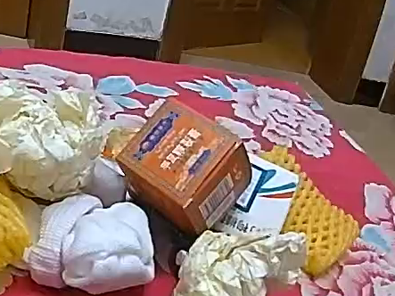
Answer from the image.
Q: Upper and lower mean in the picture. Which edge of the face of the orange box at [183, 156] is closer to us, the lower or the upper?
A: Lower.
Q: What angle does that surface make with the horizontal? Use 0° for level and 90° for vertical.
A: 43°.
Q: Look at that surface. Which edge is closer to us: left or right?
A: Right.
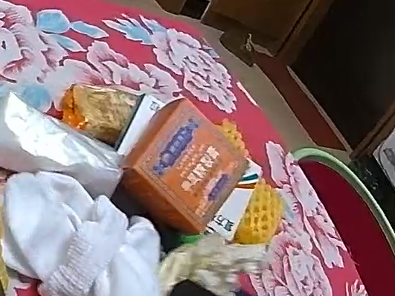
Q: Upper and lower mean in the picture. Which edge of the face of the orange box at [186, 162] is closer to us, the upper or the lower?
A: Lower.
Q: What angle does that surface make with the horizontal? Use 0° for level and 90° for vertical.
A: 44°.
